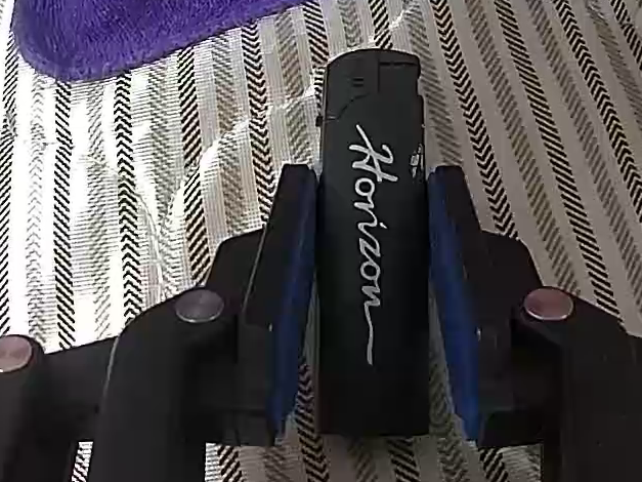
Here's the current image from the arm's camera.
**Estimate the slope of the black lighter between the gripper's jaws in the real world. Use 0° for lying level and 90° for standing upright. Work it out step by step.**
Ends: upper column 373, row 49; lower column 373, row 439
Axis, lower to upper (right, down, forward): (0.03, -0.98, 0.19)
Up: (-0.05, -0.26, -0.96)
Result: 4 deg

